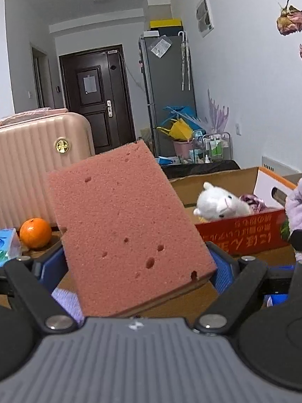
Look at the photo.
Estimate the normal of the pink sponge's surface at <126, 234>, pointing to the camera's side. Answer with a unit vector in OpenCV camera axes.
[-0.05, -0.52, -0.85]
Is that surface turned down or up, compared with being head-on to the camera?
up
